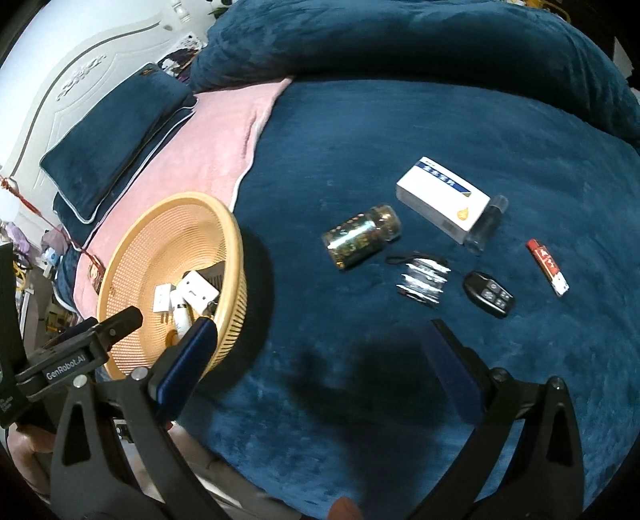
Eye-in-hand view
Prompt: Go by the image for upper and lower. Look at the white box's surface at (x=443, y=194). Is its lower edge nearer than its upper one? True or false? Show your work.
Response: Normal (right, down, forward): (-0.29, -0.37, -0.88)
Result: True

